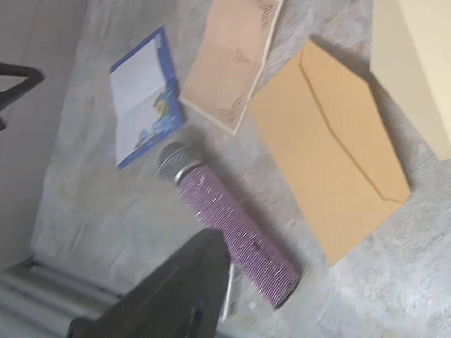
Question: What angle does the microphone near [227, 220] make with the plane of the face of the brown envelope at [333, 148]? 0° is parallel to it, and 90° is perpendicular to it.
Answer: 4 deg.

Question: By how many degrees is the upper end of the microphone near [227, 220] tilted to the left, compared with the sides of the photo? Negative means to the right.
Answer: 40

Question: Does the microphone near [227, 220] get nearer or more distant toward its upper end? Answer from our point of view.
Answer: More distant.

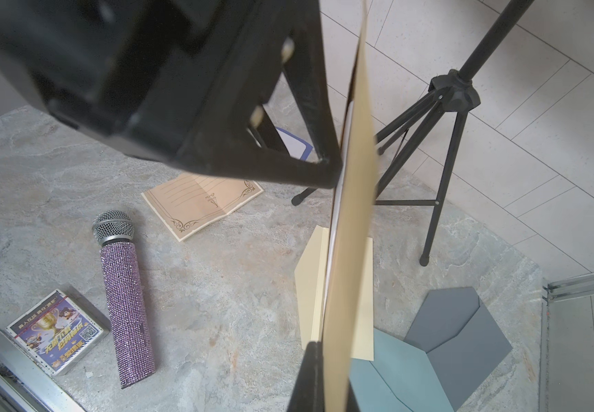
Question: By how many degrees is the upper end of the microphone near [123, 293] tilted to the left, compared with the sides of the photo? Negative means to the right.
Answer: 9

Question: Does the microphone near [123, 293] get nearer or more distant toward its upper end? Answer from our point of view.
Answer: More distant.

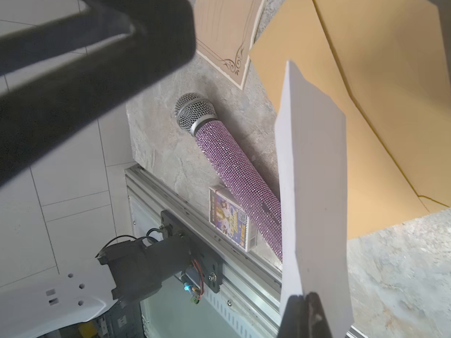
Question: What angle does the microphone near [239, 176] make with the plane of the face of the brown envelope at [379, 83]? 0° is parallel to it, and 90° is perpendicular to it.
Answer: 1 deg.

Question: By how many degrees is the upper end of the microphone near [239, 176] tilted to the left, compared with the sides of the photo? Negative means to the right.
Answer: 34

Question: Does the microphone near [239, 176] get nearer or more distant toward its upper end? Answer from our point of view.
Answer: More distant.

